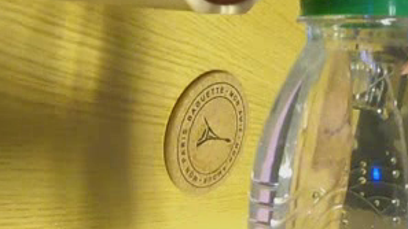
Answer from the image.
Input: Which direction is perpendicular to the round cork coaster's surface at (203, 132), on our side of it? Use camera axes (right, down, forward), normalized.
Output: [0.78, 0.10, -0.62]
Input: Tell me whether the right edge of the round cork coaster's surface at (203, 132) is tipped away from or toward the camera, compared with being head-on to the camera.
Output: away
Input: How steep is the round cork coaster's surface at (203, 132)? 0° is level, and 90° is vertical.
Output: 3 degrees
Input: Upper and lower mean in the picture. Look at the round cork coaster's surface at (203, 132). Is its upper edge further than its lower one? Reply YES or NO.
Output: NO
